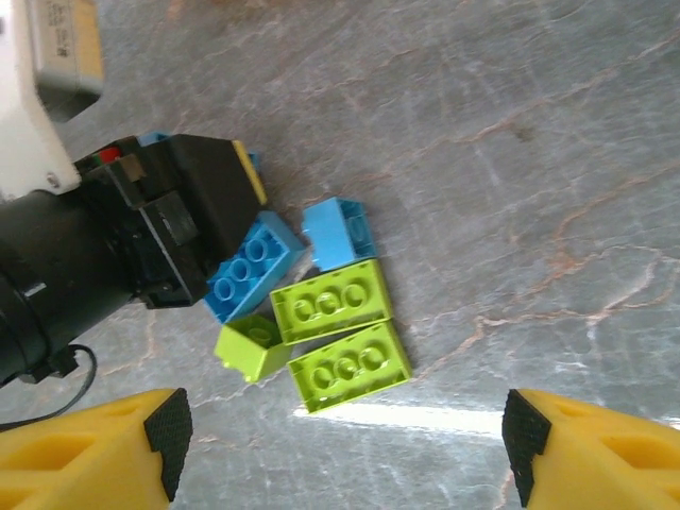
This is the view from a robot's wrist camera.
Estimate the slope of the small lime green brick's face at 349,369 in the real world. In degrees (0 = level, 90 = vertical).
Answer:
3°
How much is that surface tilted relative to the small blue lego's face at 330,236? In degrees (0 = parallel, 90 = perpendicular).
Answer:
4°
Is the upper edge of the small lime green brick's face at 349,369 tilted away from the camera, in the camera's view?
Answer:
no
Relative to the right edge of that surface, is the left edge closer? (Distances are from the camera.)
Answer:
no
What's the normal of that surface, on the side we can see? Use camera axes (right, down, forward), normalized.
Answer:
x=-0.40, y=0.10, z=-0.91
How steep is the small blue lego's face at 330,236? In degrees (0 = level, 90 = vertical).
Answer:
1°
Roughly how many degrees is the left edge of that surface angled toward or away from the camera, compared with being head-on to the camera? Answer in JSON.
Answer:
{"direction": "away", "degrees": 25}
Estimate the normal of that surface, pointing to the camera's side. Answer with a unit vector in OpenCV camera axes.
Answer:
x=-0.40, y=0.02, z=-0.92
